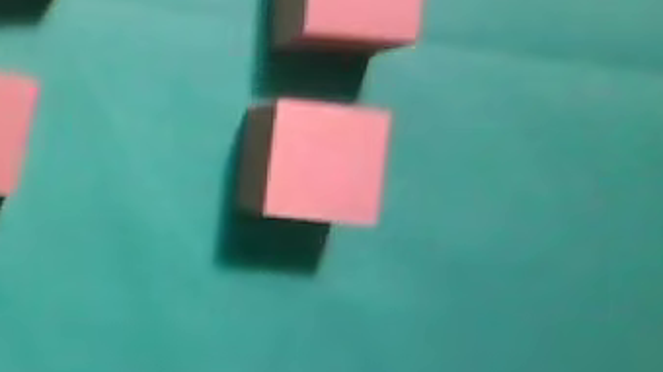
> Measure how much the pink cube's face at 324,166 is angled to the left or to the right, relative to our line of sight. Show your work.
Normal (right, down, forward): (0.38, -0.02, -0.92)
Result: right by 22°
